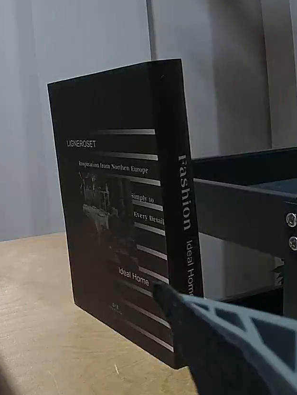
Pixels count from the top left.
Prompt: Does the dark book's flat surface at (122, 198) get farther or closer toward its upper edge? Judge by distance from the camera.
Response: closer

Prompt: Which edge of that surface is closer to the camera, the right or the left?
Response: right

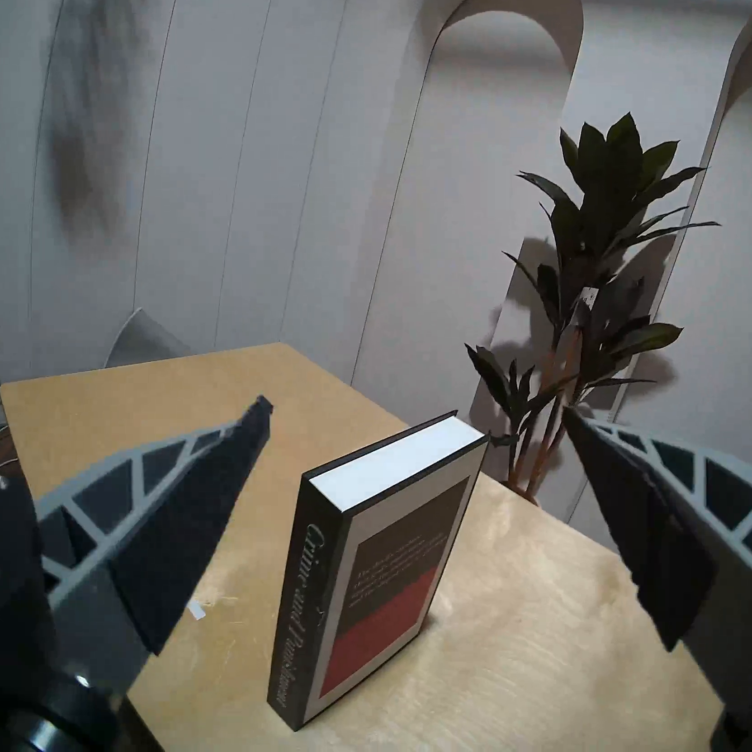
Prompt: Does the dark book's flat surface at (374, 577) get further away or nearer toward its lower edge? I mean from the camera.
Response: further away

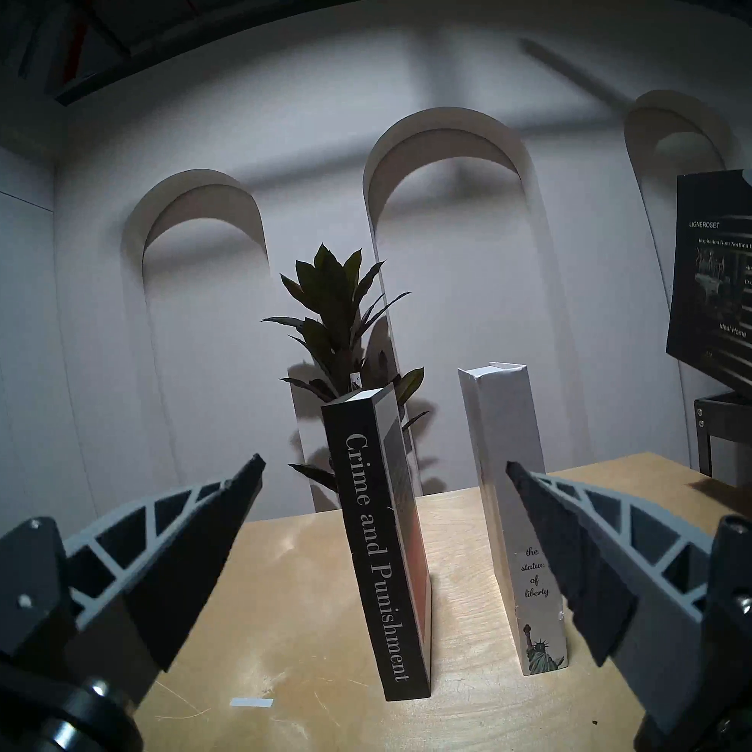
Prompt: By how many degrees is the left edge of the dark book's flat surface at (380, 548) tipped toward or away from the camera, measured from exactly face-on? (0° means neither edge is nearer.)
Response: away by 3°

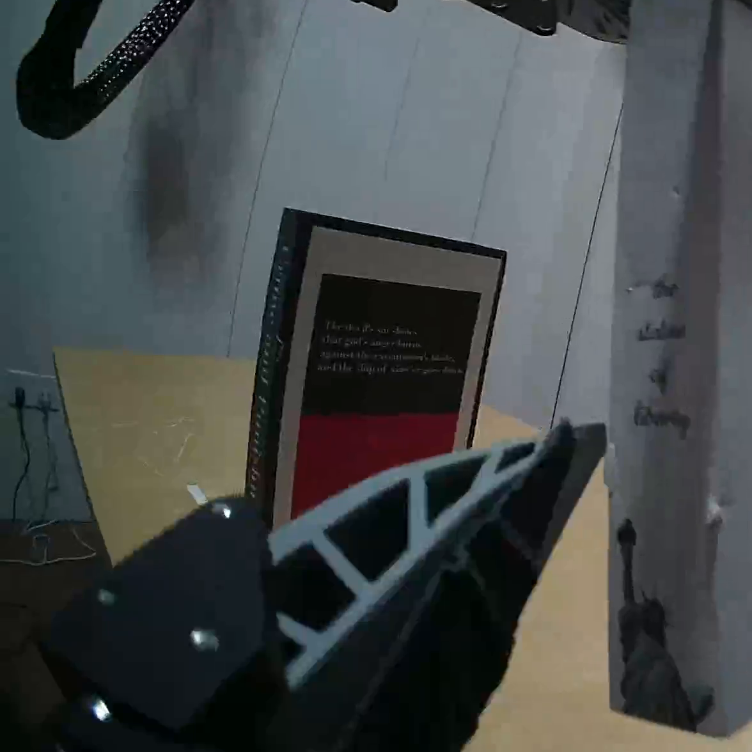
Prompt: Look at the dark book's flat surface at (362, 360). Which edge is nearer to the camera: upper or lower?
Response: upper

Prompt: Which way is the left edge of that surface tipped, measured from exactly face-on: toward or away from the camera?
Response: toward

